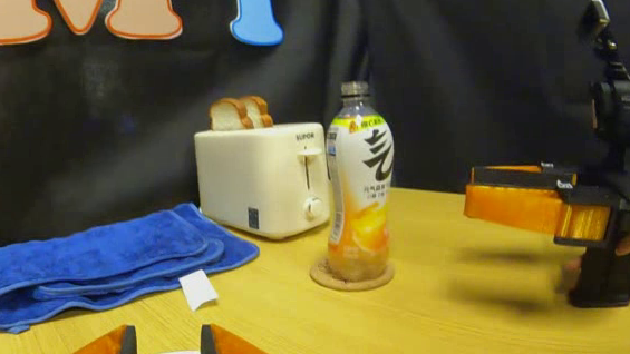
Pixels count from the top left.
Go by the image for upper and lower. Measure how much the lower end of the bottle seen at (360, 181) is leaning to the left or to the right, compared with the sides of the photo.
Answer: To the right by 1 degree.
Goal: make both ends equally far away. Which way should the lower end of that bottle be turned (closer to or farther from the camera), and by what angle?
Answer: Turn it closer to the camera by 10 degrees.
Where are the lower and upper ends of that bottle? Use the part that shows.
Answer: (355, 280) and (353, 81)
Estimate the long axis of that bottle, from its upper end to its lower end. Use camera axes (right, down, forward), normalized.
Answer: (0.04, 0.99, 0.15)
